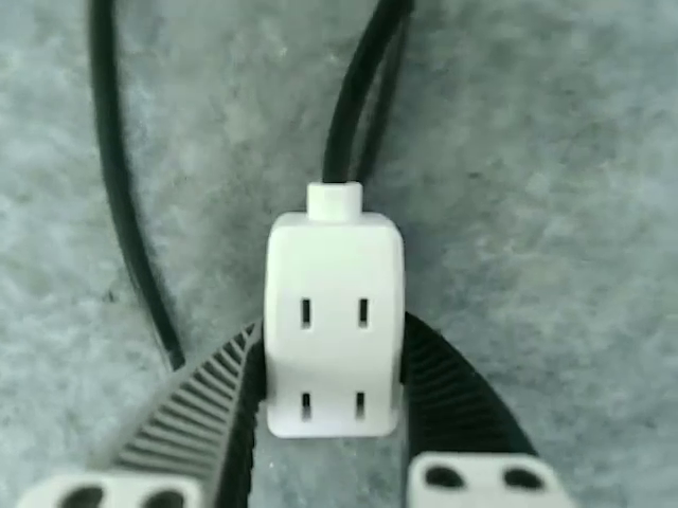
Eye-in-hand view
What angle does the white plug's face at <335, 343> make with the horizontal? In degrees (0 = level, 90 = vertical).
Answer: 7°
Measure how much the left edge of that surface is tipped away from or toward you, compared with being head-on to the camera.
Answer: 0°
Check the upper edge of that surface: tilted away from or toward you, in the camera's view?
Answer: toward me
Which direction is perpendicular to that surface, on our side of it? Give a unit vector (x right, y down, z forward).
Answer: [0.00, 0.21, -0.98]
